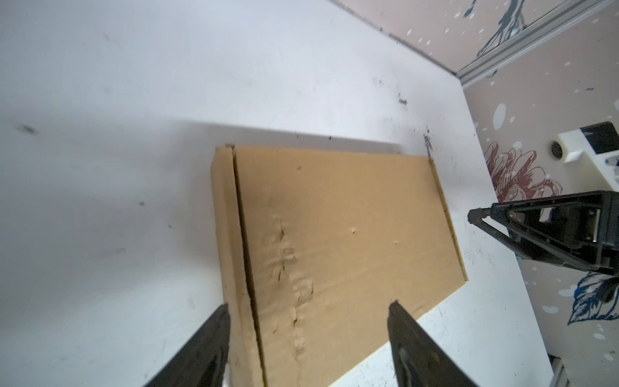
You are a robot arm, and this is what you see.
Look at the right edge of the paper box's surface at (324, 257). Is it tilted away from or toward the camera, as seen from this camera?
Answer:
Away.
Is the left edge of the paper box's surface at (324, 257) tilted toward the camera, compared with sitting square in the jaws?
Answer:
Yes.
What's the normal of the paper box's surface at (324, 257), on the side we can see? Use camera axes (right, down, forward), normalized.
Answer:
x=0.54, y=-0.26, z=-0.80
